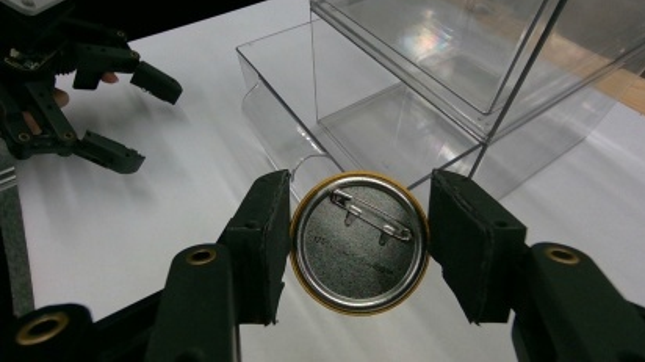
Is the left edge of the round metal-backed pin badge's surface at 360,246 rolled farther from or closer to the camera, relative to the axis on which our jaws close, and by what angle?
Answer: 4 degrees farther
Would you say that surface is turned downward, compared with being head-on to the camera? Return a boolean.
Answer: False
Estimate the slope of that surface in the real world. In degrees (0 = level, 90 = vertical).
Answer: 10 degrees
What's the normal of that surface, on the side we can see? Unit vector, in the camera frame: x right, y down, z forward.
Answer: x=-0.09, y=-0.46, z=-0.88
